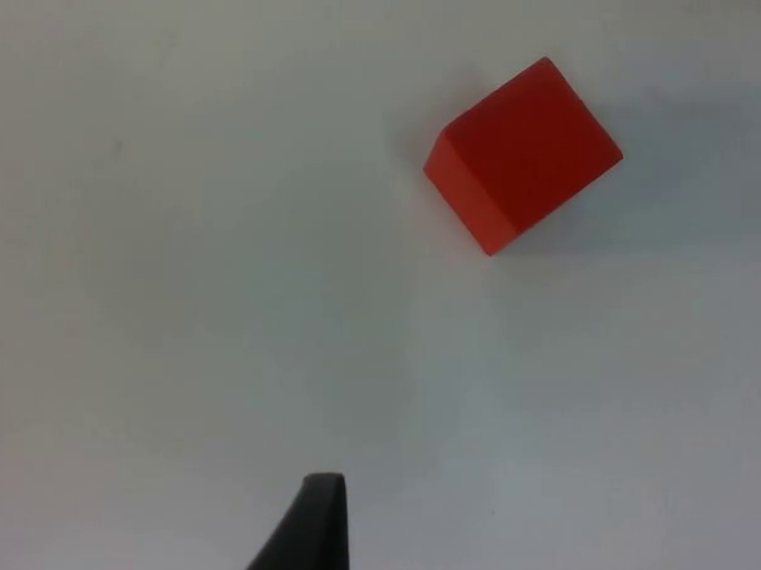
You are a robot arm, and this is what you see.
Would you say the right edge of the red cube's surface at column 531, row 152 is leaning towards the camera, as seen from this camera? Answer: no
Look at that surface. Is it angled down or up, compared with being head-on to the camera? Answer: up
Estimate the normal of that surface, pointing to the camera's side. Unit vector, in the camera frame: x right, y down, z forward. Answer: x=0.08, y=-0.16, z=-0.98
